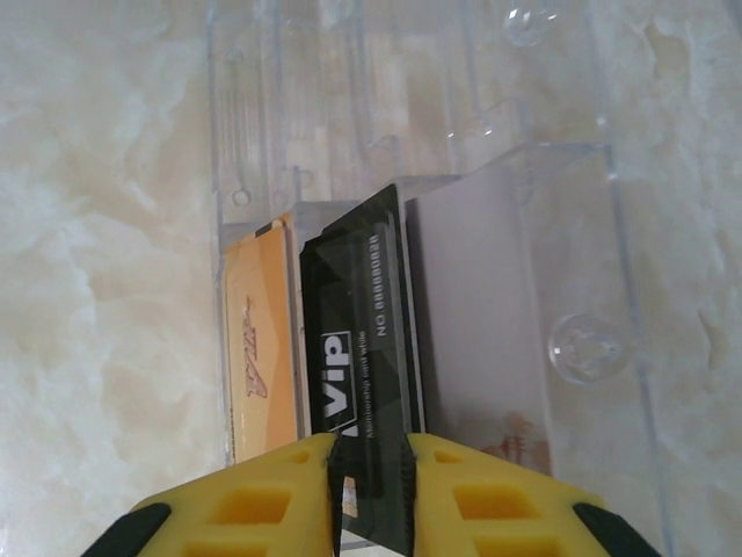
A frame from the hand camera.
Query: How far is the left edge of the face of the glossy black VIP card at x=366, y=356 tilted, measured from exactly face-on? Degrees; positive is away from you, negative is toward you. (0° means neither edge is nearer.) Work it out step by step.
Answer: Normal (right, down, forward): (-0.67, -0.05, -0.74)
Result: 43
